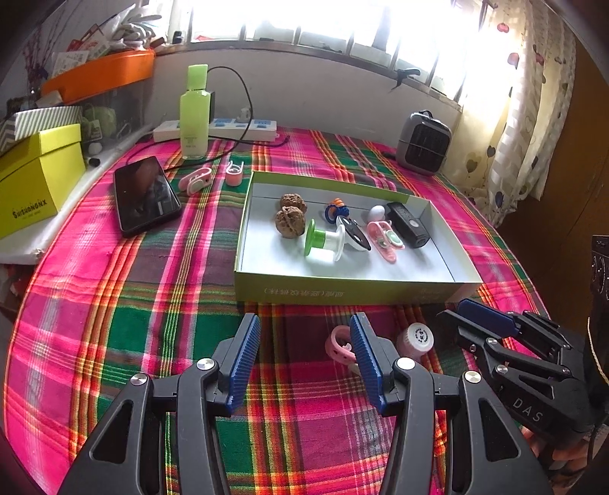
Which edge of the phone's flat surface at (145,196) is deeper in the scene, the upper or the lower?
upper

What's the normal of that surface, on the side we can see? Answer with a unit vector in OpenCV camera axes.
[0.21, -0.66, -0.72]

